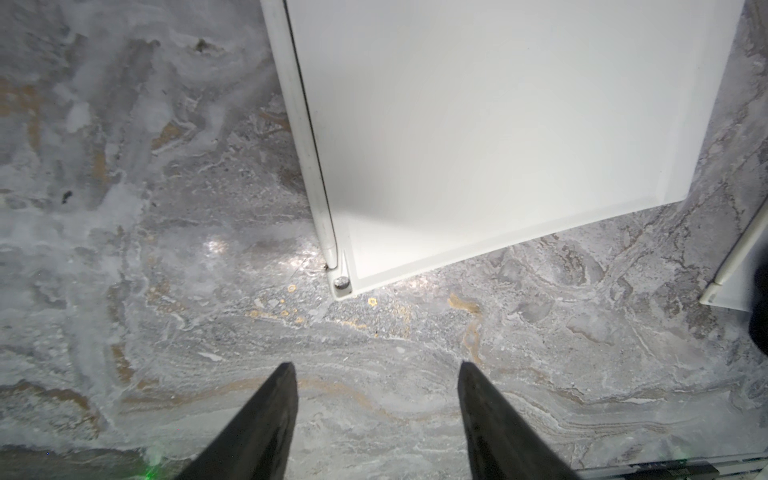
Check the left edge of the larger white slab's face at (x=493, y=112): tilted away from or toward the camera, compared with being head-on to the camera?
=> Toward
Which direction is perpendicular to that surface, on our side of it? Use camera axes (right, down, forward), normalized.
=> [0.25, 0.37, -0.90]
